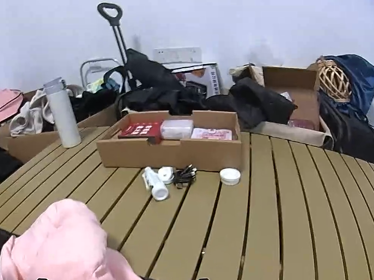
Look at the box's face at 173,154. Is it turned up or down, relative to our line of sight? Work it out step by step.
Normal (right, down, forward): (-0.14, 0.42, -0.90)
Result: Down
